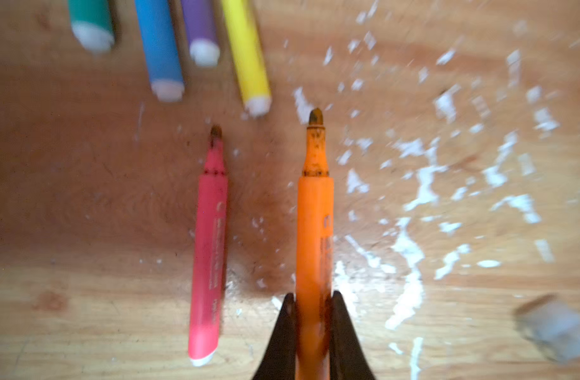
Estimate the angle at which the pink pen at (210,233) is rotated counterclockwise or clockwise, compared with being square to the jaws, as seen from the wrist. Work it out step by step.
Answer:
Ends: upper (216,125); lower (202,365)
Axis, lower to upper (right, down, forward): [0.07, -1.00, -0.05]
Fingers: [0.07, -0.48, 0.88]
Result: clockwise by 5°
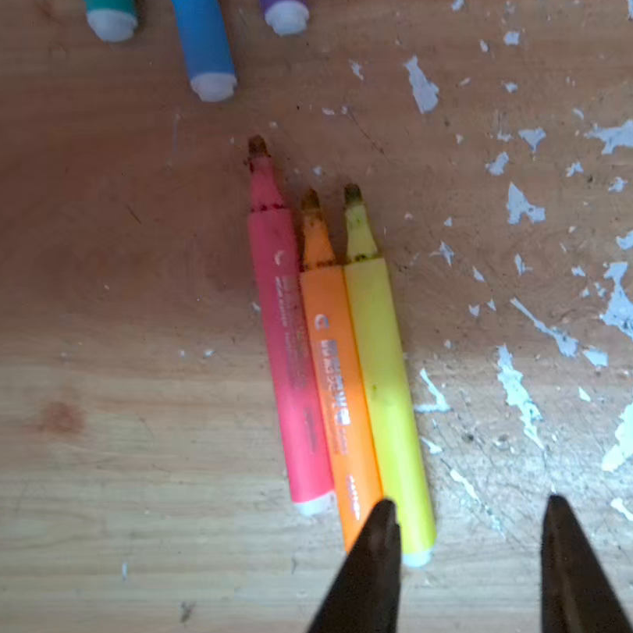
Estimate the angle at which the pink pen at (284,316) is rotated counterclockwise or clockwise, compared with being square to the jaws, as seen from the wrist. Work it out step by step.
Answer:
Ends: upper (257,135); lower (313,509)
Axis, lower to upper (right, down, forward): [-0.18, -0.98, -0.05]
Fingers: [0.21, -0.58, 0.79]
Result: counterclockwise by 11°
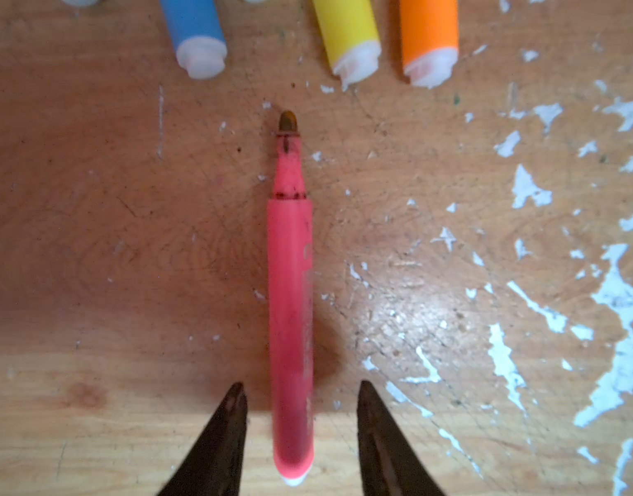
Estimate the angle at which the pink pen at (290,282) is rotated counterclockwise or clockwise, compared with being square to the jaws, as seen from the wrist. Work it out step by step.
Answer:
Ends: upper (289,111); lower (293,485)
Axis, lower to upper (right, down, forward): [0.00, -0.99, -0.17]
Fingers: [-0.08, -0.48, 0.88]
Result: 0°
